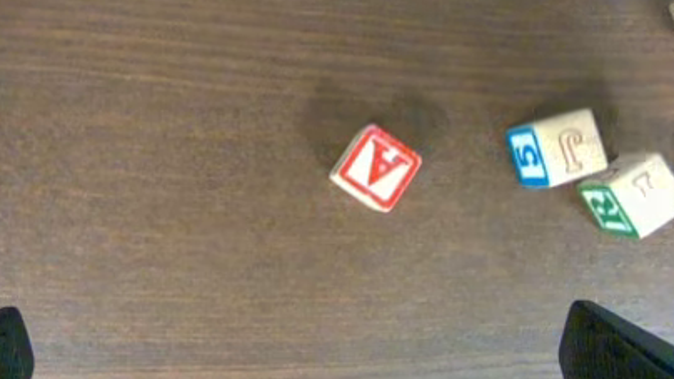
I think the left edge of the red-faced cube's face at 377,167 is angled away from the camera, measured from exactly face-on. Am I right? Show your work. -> Normal (right, down, forward): (0.11, 0.01, -0.99)
Result: No.
